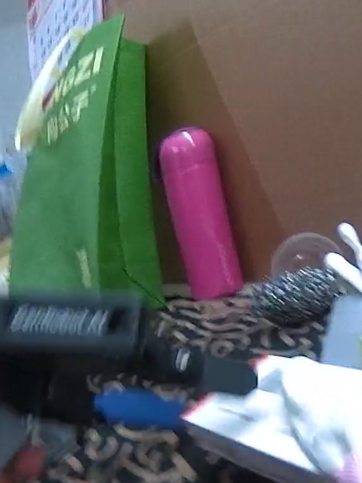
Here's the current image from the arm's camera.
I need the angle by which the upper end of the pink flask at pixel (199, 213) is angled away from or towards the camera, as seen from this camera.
4° towards the camera.
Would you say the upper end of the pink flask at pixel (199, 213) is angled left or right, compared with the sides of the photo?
Left.
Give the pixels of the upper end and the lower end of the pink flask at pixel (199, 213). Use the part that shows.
(184, 128) and (218, 297)
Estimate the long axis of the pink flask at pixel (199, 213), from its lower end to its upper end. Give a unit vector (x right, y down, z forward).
(-0.26, -0.96, -0.12)
